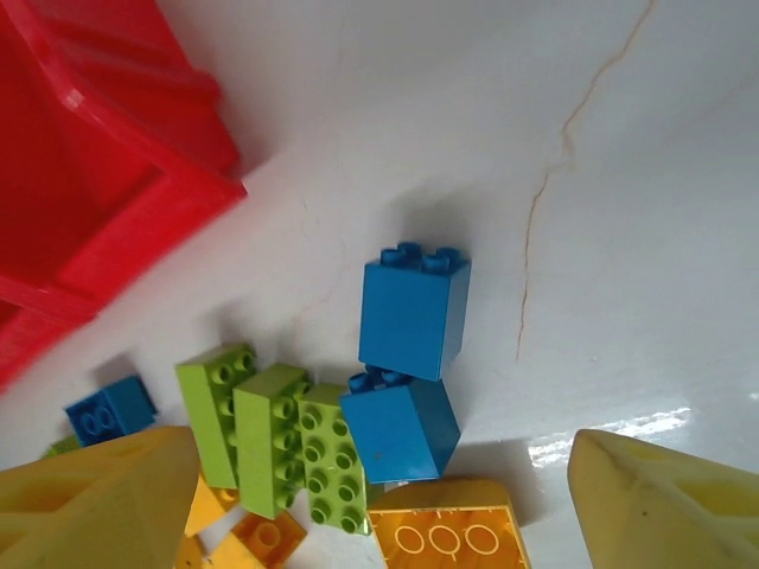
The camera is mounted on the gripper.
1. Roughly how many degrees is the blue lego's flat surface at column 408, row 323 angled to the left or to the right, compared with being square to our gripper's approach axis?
23° to the left
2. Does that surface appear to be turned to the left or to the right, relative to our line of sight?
to the left
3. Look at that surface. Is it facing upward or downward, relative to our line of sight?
downward
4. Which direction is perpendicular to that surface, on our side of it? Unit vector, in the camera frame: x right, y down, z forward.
[-0.39, 0.20, -0.90]
